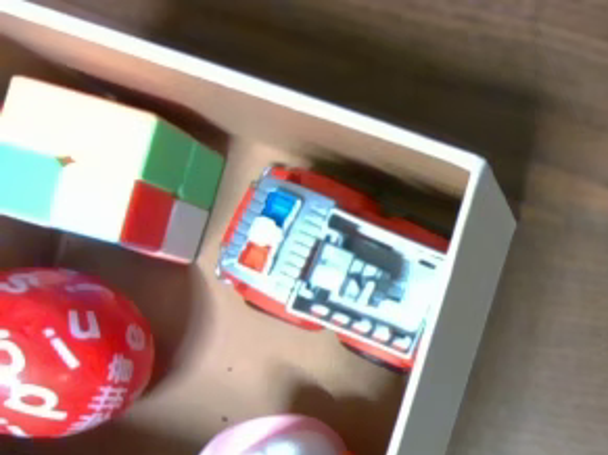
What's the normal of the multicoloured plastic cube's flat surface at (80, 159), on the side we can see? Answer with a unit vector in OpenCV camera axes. x=-0.23, y=-0.12, z=-0.97
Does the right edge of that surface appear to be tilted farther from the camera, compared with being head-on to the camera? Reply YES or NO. NO
